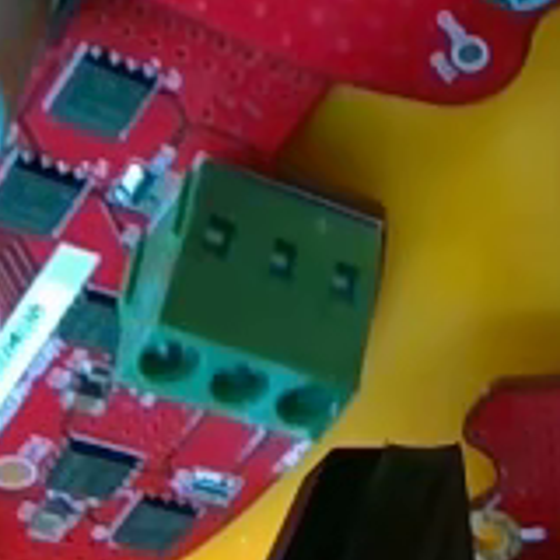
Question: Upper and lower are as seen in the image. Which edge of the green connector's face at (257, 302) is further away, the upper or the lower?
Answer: the upper edge

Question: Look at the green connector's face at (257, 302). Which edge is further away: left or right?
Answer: the right edge

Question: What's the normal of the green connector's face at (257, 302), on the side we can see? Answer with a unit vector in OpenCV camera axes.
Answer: [0.44, -0.43, -0.79]

